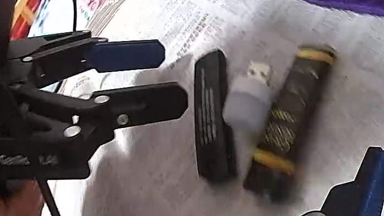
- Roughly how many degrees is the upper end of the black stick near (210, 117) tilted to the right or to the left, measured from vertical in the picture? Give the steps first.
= Ends: upper (209, 49); lower (217, 184)
Result: 3° left
